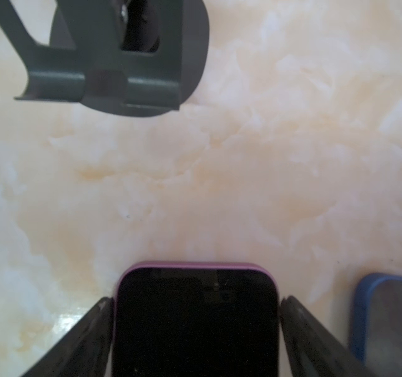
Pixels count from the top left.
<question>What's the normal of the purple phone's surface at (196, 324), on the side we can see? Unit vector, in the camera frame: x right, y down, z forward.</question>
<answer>x=0.08, y=-0.13, z=-0.99</answer>
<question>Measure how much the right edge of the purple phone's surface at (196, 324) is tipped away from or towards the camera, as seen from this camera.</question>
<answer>away from the camera by 4 degrees</answer>
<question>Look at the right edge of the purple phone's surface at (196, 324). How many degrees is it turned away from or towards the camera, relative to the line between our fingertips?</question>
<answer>away from the camera by 4 degrees</answer>
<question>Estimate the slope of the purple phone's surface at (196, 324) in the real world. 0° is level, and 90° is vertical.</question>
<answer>1 degree</answer>
